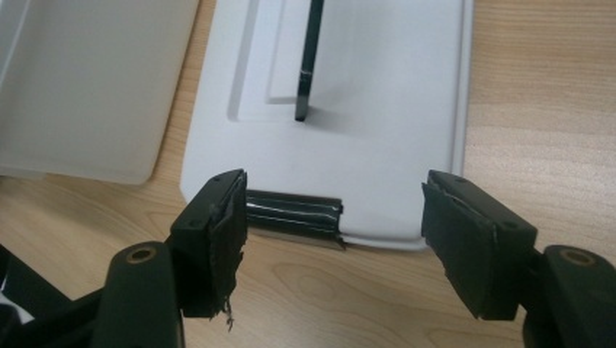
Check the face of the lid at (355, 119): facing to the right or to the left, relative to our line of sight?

to the left

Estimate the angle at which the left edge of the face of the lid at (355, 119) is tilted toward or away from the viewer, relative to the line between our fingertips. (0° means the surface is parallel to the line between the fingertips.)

away from the viewer by 23 deg

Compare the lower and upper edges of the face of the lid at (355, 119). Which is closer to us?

the lower edge

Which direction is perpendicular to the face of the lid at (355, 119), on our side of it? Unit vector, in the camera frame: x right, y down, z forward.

[-0.38, -0.20, -0.90]

